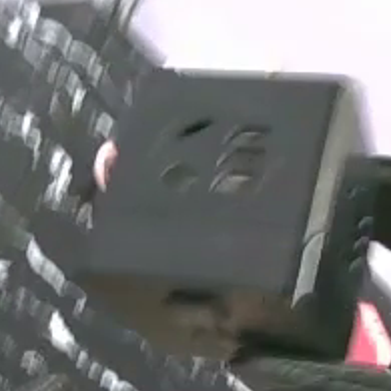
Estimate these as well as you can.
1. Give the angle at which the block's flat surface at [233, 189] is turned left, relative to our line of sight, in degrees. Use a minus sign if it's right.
20
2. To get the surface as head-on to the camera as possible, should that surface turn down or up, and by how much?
turn it down by 26 degrees
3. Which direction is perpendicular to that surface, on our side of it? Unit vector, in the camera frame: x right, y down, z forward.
(-0.35, -0.41, -0.85)
